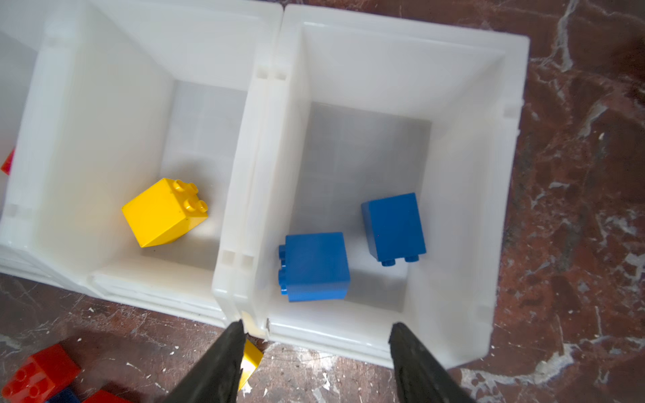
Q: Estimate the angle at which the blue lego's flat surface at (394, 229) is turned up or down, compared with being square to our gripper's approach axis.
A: Up by 30°.
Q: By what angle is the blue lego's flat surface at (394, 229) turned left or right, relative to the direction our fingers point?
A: Left by 6°.
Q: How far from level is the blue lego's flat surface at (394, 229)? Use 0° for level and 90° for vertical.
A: 1°.
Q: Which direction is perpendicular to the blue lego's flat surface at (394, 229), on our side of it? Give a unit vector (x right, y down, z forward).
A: [-0.04, -0.06, -1.00]
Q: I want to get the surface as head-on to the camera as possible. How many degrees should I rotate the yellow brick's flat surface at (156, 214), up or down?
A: 0°.
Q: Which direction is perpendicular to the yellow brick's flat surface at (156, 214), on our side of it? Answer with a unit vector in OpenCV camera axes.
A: [-0.01, -0.05, -1.00]
